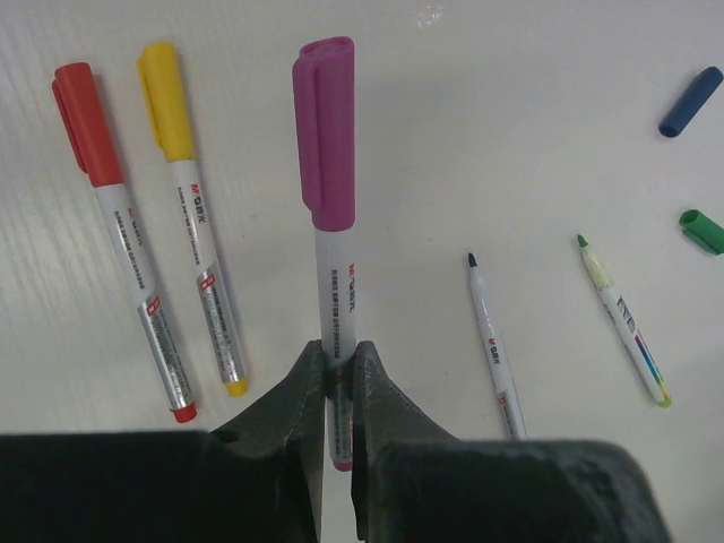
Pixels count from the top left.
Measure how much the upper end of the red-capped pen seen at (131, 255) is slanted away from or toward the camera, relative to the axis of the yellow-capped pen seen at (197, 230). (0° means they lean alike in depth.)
Away by 1°.
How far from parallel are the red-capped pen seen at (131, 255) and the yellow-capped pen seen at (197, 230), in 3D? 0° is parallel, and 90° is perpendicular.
3°.
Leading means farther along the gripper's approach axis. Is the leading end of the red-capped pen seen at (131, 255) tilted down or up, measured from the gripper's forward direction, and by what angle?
Up by 57°.
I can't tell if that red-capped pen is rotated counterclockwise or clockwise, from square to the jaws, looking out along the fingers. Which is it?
Counterclockwise.
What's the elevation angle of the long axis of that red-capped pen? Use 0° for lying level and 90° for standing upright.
0°.
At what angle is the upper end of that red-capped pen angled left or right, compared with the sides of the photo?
Left by 19°.
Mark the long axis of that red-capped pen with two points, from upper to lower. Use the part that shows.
(64, 63) and (189, 420)
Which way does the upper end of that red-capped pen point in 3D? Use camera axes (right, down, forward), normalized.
x=-0.21, y=-0.95, z=-0.23
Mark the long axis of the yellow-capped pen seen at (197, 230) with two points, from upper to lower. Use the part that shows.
(151, 42) and (239, 395)
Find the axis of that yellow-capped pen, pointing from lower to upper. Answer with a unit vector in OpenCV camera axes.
x=-0.16, y=-0.96, z=-0.23
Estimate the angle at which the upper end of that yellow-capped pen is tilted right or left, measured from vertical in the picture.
Left by 14°.
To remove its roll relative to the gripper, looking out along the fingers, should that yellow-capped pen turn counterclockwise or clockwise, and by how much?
Turn it clockwise by 11°.
